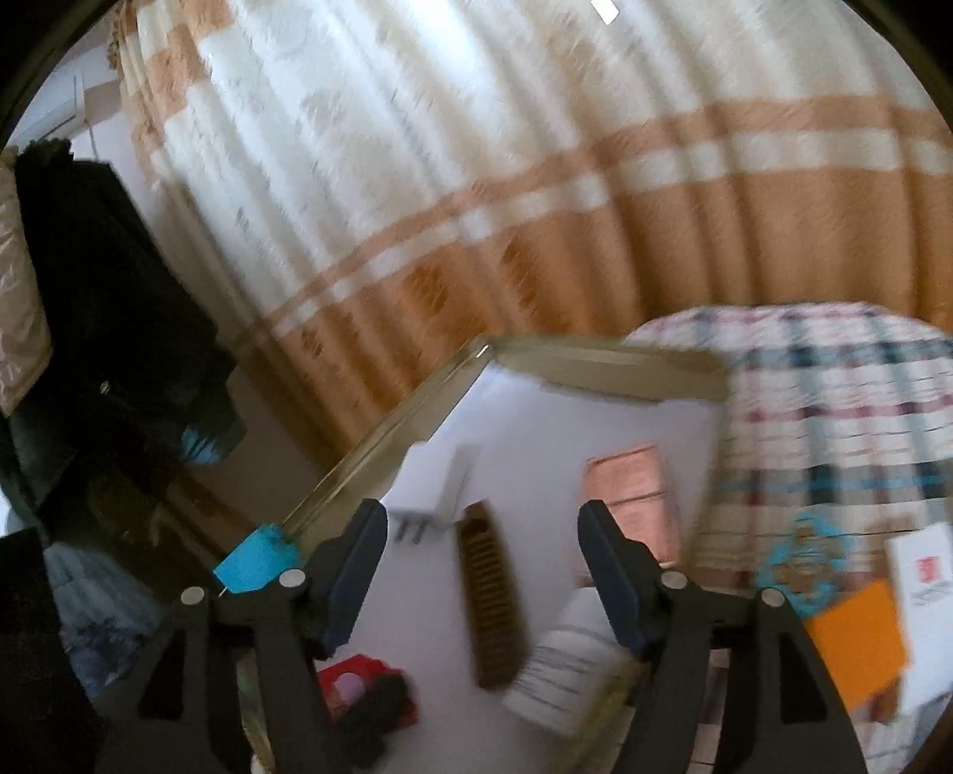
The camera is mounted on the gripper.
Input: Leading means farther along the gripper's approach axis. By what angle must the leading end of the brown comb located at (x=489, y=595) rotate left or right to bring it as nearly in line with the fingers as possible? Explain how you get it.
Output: Ends: upper (x=473, y=502); lower (x=507, y=686)
Axis, lower to upper (right, down, forward): (-0.13, -0.51, 0.85)
Fingers: (0.01, -0.19, 0.98)
Result: Turn it right by 9°.
